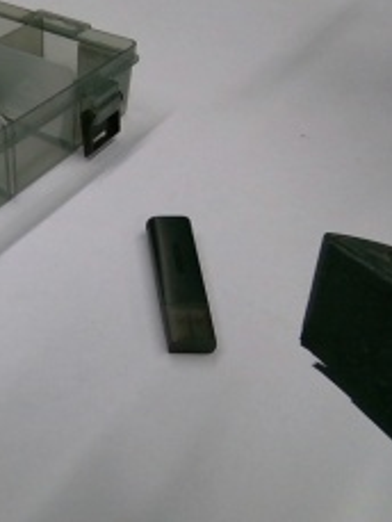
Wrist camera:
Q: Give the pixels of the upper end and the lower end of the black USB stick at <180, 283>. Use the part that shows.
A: <167, 214> and <193, 354>
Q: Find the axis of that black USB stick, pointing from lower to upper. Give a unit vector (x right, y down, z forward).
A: x=-0.16, y=-0.77, z=0.62
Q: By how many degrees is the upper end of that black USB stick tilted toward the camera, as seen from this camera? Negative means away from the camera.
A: -37
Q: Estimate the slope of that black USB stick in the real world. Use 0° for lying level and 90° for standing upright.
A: 2 degrees.
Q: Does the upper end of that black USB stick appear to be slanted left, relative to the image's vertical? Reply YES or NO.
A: YES
